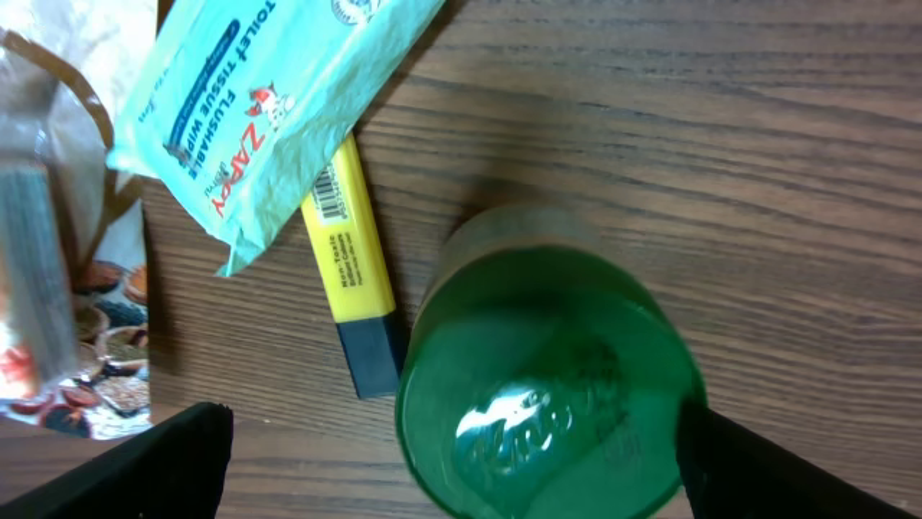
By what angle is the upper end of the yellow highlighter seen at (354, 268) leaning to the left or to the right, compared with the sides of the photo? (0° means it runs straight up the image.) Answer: 14° left
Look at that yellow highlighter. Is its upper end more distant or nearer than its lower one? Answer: nearer
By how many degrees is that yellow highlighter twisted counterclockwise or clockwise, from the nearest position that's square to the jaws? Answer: 11° CCW
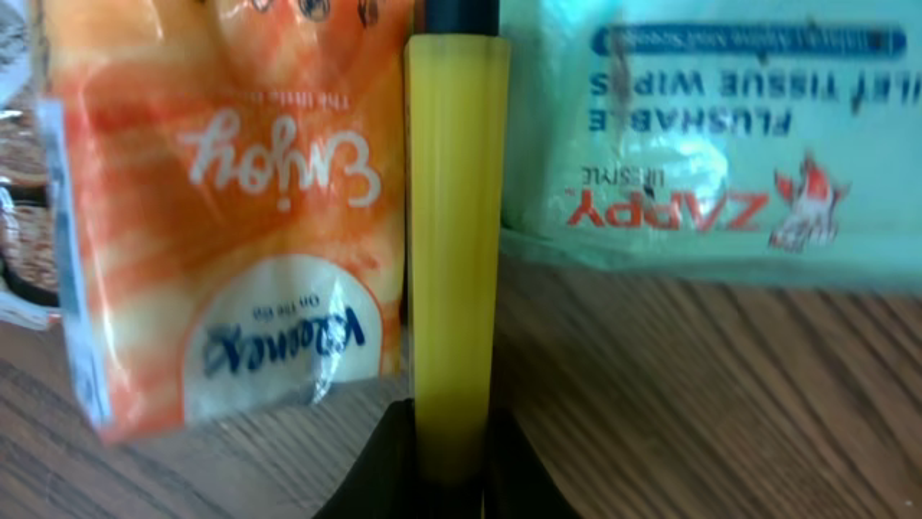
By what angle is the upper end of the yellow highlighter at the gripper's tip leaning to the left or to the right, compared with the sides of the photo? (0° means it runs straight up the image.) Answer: 1° right
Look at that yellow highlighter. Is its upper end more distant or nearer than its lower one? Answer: nearer
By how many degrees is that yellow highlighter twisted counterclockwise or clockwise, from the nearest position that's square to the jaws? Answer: 0°
